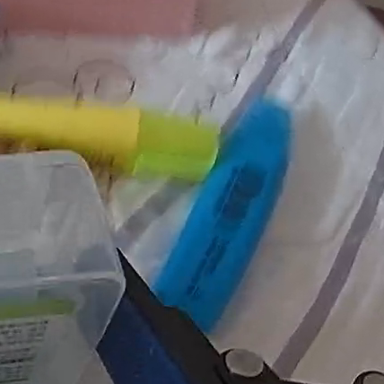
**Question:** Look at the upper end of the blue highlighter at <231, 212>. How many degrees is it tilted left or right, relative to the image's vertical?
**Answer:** 23 degrees right

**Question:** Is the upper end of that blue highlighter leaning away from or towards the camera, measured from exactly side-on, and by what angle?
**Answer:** 41 degrees away

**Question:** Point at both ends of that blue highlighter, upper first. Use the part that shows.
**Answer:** <273, 102> and <179, 318>

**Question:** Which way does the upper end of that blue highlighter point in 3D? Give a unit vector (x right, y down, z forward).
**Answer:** [0.36, -0.69, 0.63]

